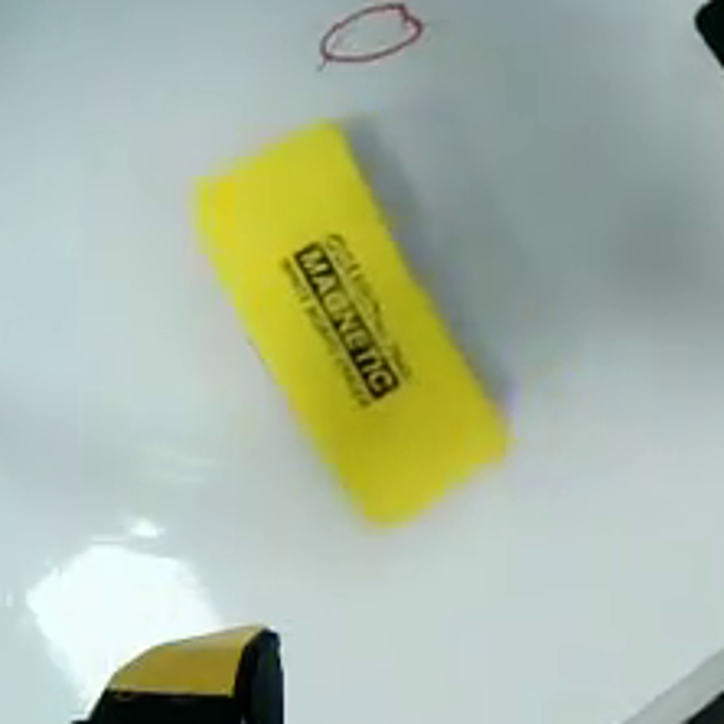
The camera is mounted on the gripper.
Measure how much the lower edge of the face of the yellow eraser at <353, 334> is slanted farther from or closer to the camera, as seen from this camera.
Closer by 5°
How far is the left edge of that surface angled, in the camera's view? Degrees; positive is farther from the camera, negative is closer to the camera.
-4
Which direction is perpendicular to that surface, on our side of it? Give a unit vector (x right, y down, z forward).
[0.08, -0.05, -1.00]
